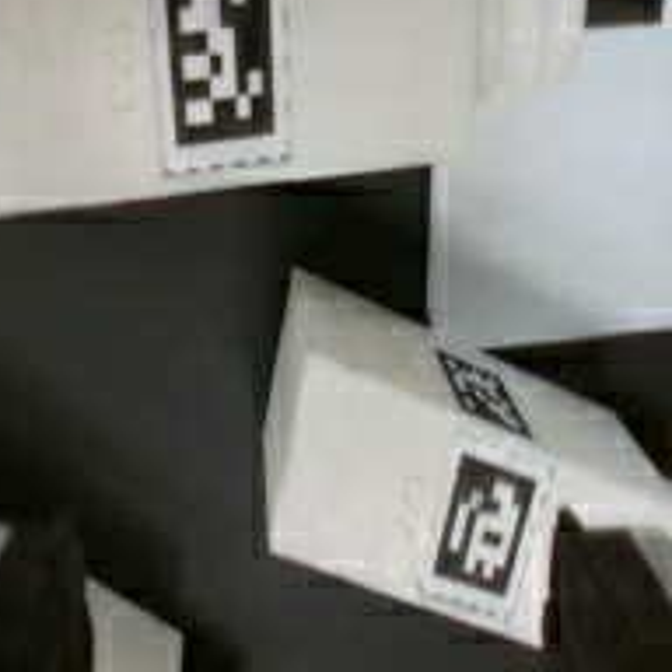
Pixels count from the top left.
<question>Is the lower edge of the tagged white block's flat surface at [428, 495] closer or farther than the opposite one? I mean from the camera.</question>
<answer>farther</answer>
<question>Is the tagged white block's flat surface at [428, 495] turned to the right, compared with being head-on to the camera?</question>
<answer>yes</answer>
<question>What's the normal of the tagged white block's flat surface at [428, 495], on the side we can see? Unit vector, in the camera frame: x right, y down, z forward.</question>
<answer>[0.18, 0.40, -0.90]</answer>
